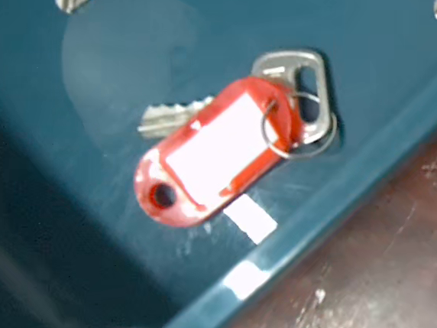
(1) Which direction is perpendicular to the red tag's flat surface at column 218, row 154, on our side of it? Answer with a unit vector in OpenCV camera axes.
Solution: x=-0.60, y=0.08, z=-0.80
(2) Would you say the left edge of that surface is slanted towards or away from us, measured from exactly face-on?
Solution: away
